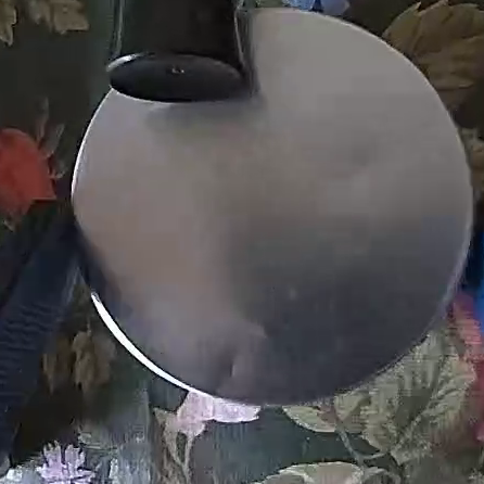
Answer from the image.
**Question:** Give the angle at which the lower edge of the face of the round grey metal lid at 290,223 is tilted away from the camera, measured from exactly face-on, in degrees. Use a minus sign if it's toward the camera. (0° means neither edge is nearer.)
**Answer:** -2

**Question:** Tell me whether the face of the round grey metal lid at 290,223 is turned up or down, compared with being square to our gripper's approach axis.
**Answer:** up

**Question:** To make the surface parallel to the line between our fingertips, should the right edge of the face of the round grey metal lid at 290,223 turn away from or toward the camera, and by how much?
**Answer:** turn it 4 degrees away from the camera

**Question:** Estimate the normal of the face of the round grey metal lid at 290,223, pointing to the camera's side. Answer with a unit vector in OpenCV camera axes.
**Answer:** x=-0.09, y=0.00, z=-1.00

